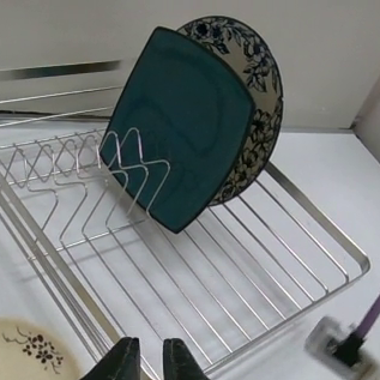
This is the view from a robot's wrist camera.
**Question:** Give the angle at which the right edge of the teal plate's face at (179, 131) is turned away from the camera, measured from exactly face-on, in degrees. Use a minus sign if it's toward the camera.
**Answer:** -37

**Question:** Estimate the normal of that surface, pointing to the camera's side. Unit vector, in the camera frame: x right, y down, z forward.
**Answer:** (-0.58, -0.02, -0.81)

